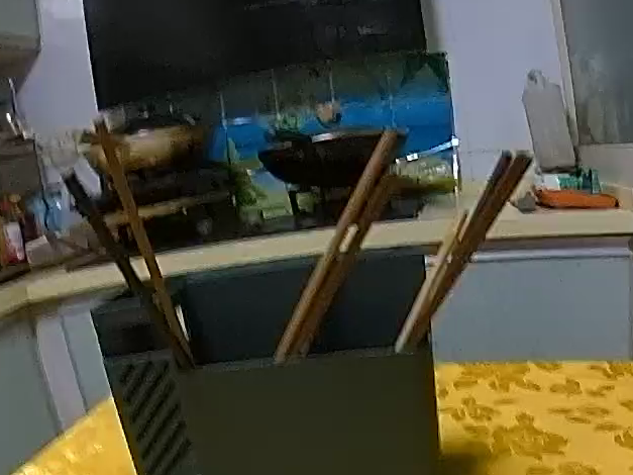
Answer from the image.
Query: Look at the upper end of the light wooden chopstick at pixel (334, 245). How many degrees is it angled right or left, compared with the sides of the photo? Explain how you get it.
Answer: Ends: upper (394, 130); lower (277, 362)
Result: 27 degrees right
